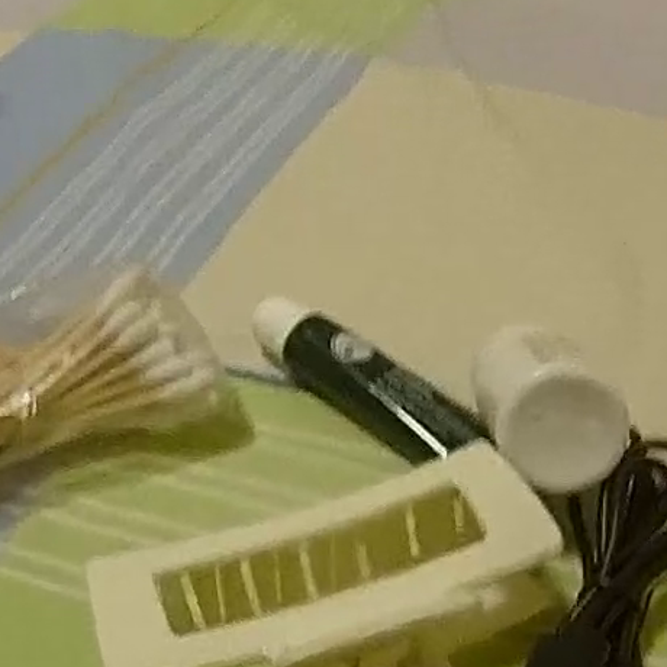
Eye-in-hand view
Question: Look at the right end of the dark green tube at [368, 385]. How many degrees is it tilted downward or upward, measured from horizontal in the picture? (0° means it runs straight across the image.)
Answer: Down by 33 degrees

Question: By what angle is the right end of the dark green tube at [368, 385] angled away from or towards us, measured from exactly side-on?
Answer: Towards by 26 degrees

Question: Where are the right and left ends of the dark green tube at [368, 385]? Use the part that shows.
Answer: [479, 458] and [255, 315]

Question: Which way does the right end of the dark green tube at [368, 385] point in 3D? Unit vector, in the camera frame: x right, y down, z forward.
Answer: (0.75, 0.46, -0.47)

